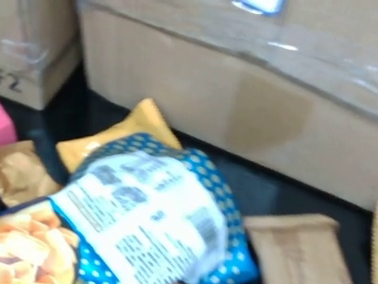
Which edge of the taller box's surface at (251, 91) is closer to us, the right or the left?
right
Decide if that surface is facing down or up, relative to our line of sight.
down
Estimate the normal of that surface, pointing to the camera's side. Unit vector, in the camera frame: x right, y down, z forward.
[-0.46, 0.71, -0.54]
